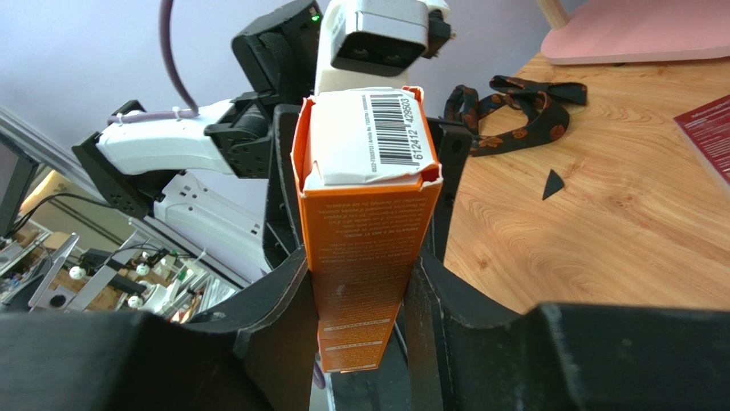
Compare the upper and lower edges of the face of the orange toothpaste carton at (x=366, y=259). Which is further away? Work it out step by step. Normal (right, down, forward): x=0.10, y=0.75, z=-0.65
Result: lower
